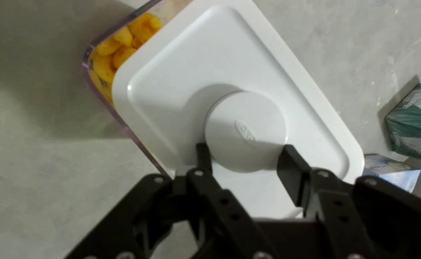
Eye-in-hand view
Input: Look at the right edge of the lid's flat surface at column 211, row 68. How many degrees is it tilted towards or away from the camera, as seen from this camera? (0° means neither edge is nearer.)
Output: away by 6 degrees
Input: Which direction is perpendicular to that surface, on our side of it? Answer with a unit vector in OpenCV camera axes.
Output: (0.11, 0.21, -0.97)
